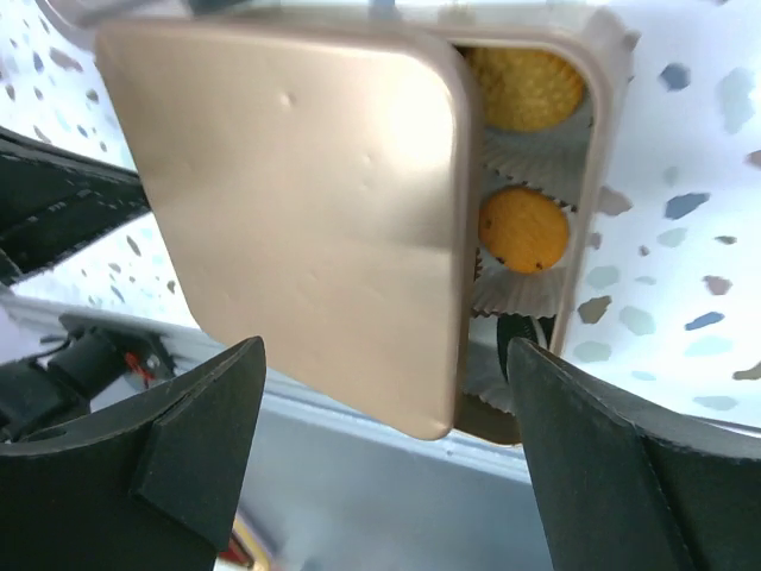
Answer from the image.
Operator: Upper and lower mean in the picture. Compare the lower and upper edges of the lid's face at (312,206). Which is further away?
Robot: The lower edge.
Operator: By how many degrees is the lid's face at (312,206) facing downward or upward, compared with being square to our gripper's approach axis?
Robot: Upward by 13 degrees.
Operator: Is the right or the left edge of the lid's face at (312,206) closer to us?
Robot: The right edge.
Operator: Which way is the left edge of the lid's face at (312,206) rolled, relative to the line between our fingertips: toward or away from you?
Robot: Away from me.
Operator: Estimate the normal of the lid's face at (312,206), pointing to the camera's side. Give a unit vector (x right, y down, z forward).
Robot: [-0.53, 0.51, -0.68]
